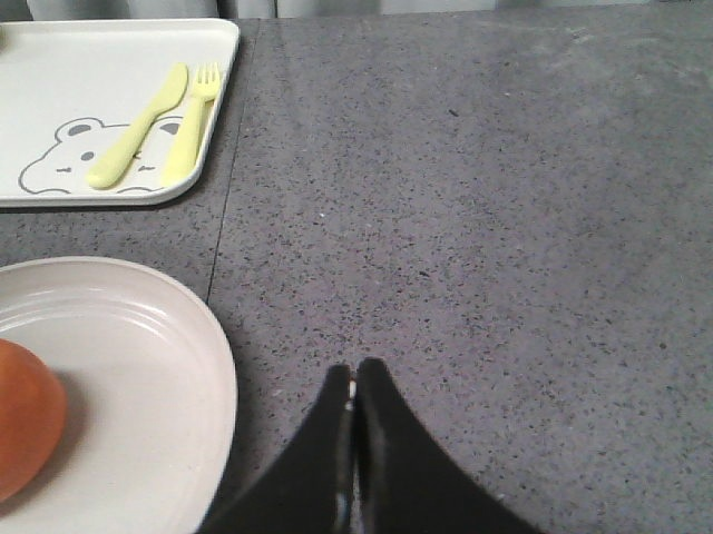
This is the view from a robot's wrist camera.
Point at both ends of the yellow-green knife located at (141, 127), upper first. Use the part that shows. (189, 67) and (93, 187)
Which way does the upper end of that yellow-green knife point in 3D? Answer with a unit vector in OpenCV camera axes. (0.15, -0.71, 0.69)
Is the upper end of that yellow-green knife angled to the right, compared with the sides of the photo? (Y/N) Y
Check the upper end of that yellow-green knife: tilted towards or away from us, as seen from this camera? Away from us
